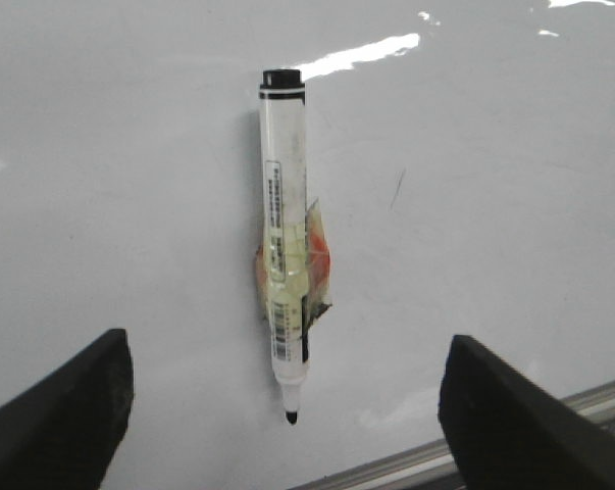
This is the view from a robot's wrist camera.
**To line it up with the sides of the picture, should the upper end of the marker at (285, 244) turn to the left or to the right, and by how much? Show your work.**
Ends: upper (279, 69); lower (292, 424)
Result: Turn it 2° to the right

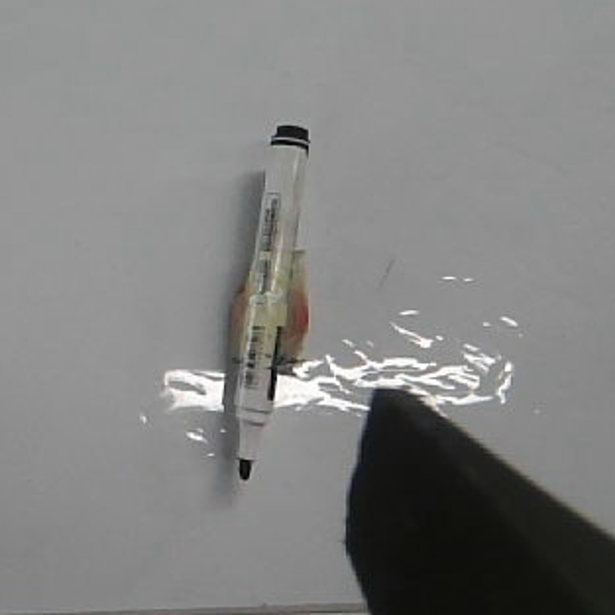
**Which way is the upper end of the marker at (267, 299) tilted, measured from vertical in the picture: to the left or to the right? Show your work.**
Ends: upper (292, 125); lower (242, 479)
Result: To the right

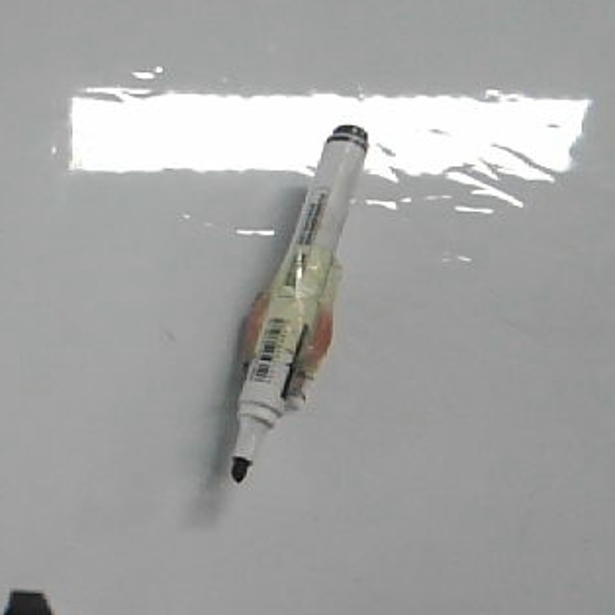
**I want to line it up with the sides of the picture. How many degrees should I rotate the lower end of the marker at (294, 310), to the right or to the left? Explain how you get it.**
Ends: lower (240, 482); upper (353, 126)
Result: Turn it 18° to the right

